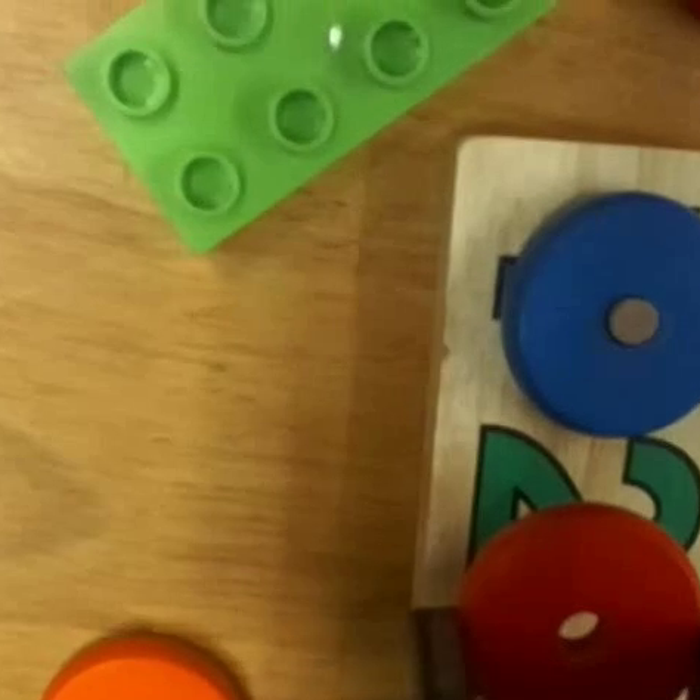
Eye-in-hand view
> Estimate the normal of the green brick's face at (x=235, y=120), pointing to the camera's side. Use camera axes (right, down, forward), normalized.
(0.09, 0.18, -0.98)
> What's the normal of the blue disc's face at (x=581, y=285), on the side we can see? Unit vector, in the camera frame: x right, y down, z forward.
(0.05, 0.16, -0.99)
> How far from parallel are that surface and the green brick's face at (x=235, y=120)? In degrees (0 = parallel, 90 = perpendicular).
2°
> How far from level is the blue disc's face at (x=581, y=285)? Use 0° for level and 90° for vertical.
3°
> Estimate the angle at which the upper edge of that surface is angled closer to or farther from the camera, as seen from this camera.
closer by 7°
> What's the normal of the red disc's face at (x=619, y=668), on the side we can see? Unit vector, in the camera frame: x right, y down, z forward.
(0.00, -0.07, -1.00)
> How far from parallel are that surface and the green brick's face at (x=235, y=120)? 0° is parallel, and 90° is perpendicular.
15°
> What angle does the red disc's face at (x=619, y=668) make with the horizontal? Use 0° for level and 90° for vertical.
14°
